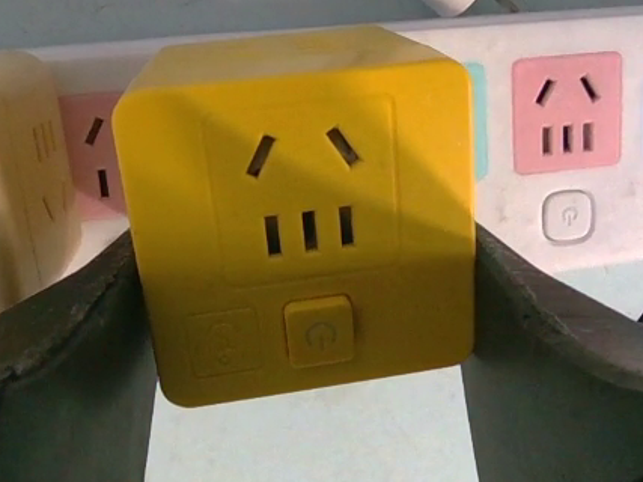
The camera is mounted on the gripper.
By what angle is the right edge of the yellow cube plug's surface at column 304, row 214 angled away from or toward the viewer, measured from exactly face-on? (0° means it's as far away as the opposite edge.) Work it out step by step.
Normal (right, down, forward): [0.13, 0.36, -0.92]
Result: 6° away.
